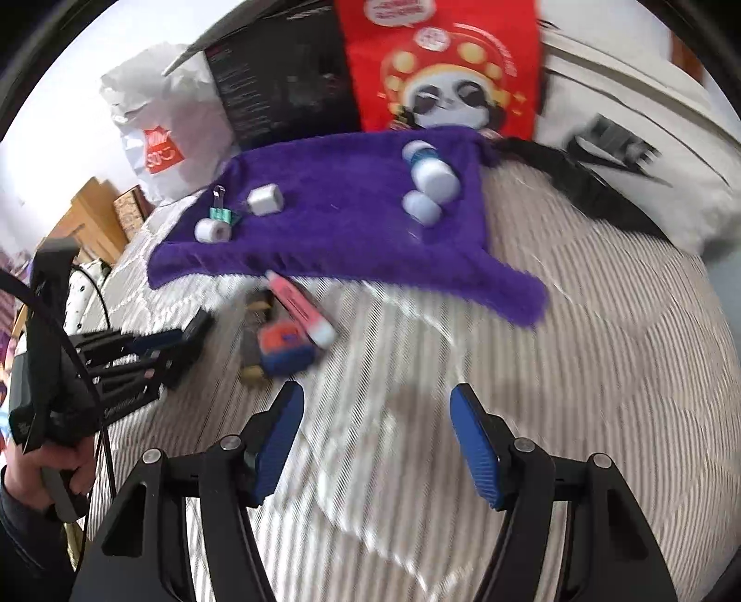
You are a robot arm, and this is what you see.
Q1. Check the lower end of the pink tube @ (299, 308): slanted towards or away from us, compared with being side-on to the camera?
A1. Towards us.

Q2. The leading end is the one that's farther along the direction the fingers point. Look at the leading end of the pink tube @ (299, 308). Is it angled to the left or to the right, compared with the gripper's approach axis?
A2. To the left.

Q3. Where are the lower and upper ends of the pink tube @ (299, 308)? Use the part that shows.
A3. (332, 343) and (267, 271)

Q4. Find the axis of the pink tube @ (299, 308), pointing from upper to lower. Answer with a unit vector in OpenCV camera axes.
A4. x=0.66, y=0.55, z=-0.52

